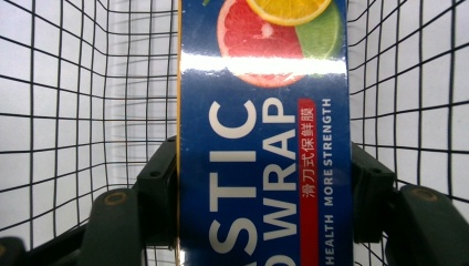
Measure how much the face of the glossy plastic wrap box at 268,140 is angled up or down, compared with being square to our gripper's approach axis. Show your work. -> Normal (right, down, forward): (-0.04, -0.06, -1.00)
Fingers: (-0.01, -0.31, 0.95)
Result: up by 21°
